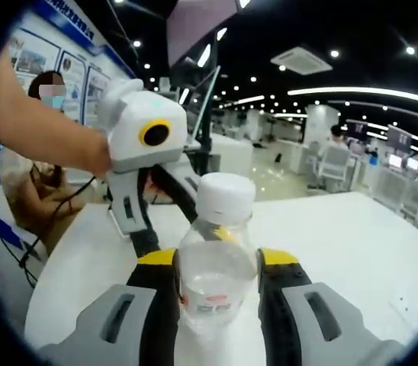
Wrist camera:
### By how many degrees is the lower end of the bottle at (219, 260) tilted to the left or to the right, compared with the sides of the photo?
6 degrees left.

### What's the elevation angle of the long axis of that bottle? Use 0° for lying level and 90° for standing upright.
74 degrees.

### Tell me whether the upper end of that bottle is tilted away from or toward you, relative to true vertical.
Away.

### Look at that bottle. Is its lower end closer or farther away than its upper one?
Farther away.

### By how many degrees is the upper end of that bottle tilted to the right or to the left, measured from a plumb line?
3 degrees left.

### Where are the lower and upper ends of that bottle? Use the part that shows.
(208, 344) and (227, 173)

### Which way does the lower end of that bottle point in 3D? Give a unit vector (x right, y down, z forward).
x=-0.08, y=0.99, z=0.07

